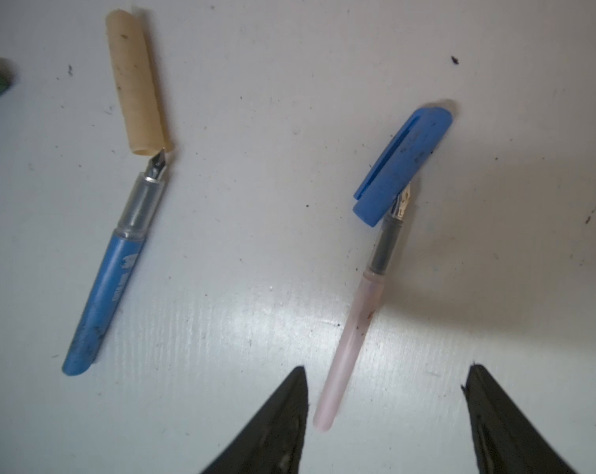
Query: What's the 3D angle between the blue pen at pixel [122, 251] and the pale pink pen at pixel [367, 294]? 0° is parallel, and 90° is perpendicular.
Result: 9°
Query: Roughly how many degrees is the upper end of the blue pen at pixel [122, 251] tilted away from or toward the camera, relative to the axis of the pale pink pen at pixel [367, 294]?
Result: toward the camera by 2°
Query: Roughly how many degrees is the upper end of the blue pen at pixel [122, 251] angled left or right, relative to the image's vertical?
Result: right by 22°
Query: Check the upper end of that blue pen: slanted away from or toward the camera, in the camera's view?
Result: toward the camera
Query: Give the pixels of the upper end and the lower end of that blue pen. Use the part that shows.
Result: [163, 150] and [72, 375]
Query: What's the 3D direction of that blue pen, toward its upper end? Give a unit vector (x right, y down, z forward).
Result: [0.41, -0.87, -0.27]
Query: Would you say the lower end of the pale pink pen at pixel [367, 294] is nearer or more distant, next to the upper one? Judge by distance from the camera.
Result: more distant
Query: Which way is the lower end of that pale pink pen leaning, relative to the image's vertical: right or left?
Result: left
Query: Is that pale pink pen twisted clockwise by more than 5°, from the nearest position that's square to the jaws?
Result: yes
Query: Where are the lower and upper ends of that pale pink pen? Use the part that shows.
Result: [319, 430] and [407, 184]
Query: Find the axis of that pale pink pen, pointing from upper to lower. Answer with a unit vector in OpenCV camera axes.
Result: [-0.26, 0.91, 0.31]
